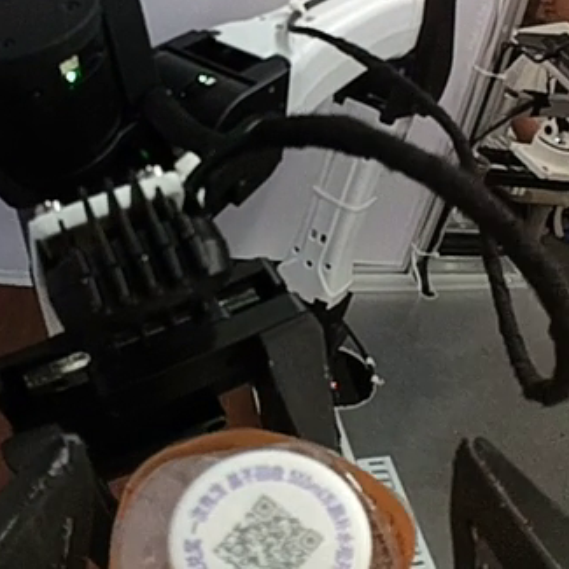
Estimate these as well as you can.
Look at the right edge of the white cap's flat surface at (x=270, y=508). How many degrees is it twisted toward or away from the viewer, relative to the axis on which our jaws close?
7 degrees away
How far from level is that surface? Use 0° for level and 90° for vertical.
26 degrees
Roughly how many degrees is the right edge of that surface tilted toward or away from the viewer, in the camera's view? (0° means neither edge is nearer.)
8 degrees away
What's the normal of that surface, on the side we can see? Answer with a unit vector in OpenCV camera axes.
x=0.15, y=-0.41, z=-0.90
